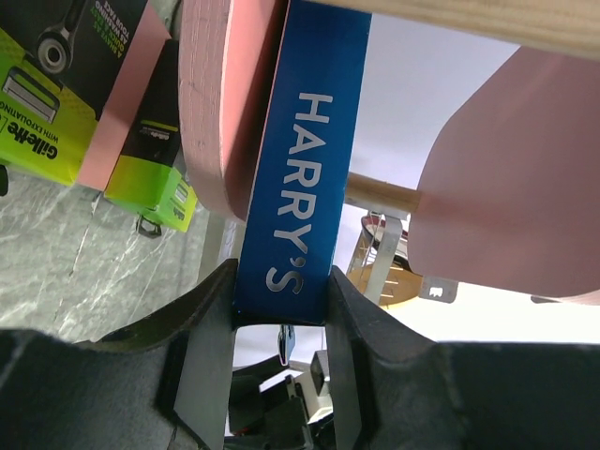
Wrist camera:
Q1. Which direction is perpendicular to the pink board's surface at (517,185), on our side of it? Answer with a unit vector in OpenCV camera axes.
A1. (-0.97, -0.24, 0.04)

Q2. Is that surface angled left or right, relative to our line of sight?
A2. left

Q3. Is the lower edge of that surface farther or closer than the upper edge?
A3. closer

